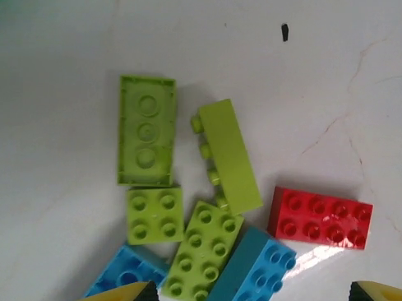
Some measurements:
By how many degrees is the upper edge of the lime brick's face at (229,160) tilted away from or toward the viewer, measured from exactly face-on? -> 1 degree toward the viewer
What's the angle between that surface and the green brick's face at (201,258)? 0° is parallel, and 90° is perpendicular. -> 3 degrees
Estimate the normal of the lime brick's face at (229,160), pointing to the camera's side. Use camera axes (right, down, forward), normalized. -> [0.03, -0.01, -1.00]
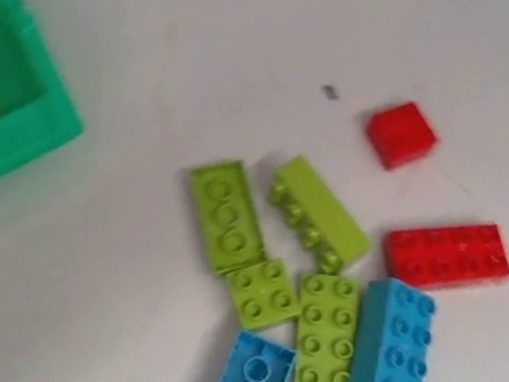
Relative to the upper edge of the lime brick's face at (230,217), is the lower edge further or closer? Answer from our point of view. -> closer
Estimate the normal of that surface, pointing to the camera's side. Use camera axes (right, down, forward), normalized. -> [0.09, -0.39, -0.92]
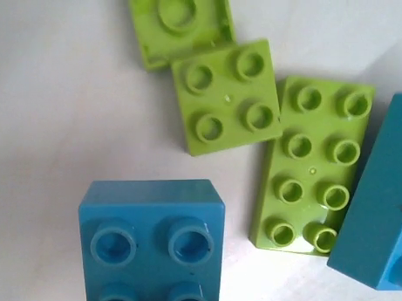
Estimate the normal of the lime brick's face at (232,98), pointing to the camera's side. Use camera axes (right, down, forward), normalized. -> [0.09, -0.02, -1.00]
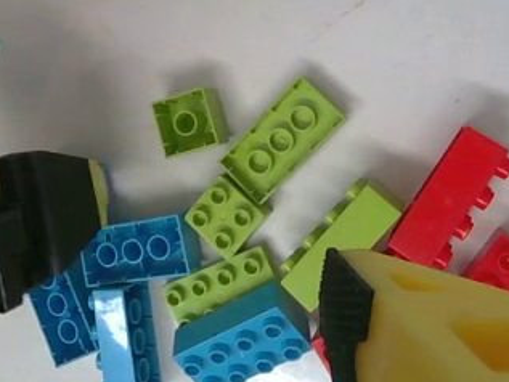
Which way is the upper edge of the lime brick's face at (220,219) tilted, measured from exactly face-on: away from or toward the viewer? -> toward the viewer
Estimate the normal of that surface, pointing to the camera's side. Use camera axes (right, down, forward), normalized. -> [-0.25, 0.12, -0.96]
